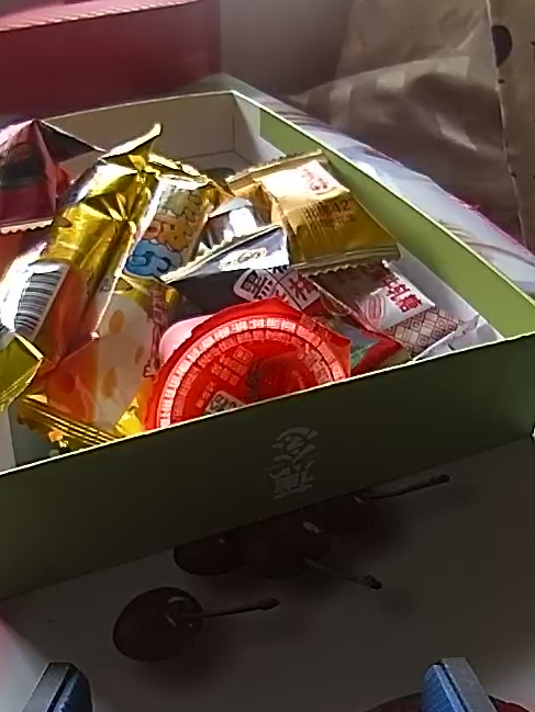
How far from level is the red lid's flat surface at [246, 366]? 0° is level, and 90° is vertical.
70°
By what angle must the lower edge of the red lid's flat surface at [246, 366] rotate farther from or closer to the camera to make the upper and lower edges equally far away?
turn it closer to the camera by 15°
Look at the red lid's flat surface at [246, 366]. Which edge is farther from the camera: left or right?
right
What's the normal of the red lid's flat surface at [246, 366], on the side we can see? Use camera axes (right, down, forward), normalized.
x=0.35, y=0.23, z=-0.91
